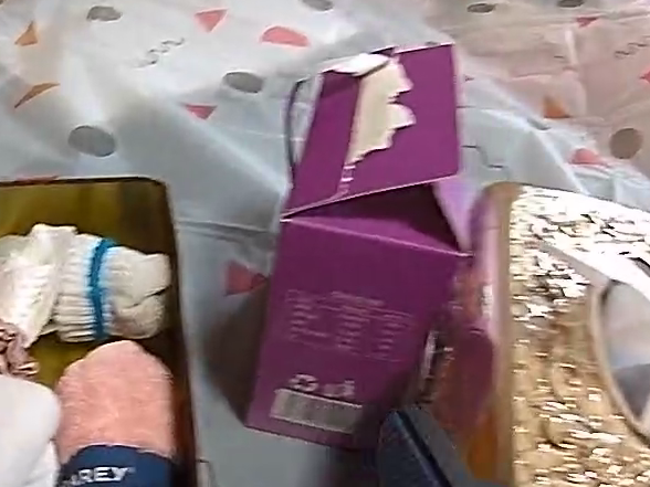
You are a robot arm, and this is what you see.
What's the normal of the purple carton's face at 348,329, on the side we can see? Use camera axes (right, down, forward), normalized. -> [-0.10, 0.64, -0.76]
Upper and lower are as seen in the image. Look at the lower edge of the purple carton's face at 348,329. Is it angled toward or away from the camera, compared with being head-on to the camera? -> away
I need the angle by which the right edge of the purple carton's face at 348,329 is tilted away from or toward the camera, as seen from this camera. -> 7 degrees toward
